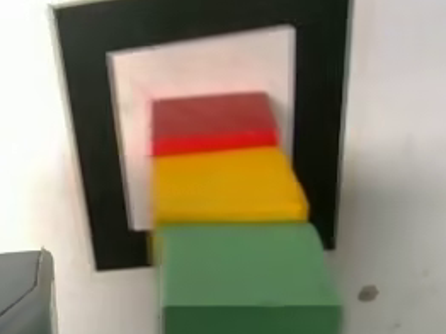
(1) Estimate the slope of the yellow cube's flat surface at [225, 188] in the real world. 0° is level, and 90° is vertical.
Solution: 89°.
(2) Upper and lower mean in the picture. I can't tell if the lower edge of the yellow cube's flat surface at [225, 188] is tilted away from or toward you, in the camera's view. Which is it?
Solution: Toward me.
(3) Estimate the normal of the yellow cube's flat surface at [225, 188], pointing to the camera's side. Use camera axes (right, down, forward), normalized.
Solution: x=0.01, y=-0.92, z=-0.38
